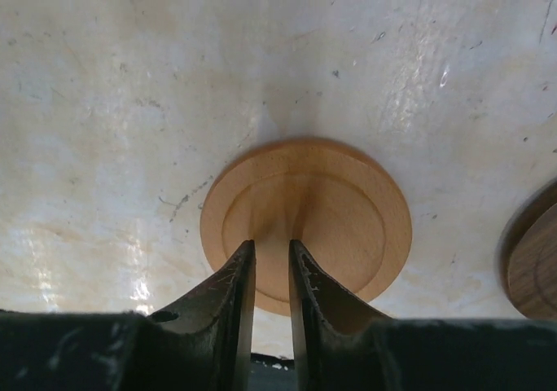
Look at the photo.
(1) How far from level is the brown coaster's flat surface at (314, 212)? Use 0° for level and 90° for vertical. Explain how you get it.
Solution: Normal (right, down, forward): x=-0.13, y=0.48, z=-0.87
Up: x=-0.10, y=0.48, z=-0.87
Result: 1 deg
